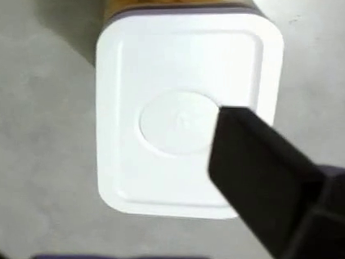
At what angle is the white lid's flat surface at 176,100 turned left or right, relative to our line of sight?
6 degrees right
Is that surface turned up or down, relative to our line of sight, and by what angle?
34 degrees down
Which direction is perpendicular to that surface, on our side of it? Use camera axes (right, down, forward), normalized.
(0.07, 0.60, -0.80)
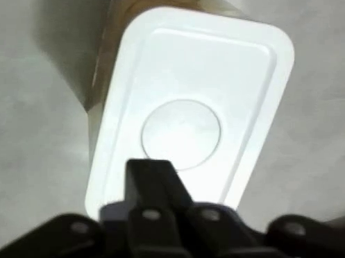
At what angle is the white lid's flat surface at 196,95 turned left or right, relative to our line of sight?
12 degrees right
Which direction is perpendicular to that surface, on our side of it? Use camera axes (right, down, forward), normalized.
(0.16, 0.45, -0.88)
